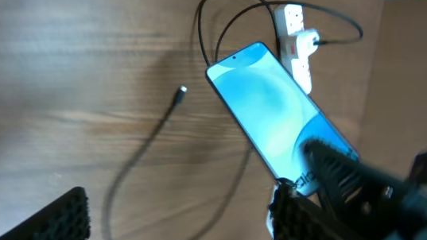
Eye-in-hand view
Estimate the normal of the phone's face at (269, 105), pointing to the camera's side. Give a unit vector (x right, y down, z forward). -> x=0.08, y=-0.35, z=-0.93
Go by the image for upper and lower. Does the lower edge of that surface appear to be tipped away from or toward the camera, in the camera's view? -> toward
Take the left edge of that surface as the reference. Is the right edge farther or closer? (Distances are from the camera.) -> farther
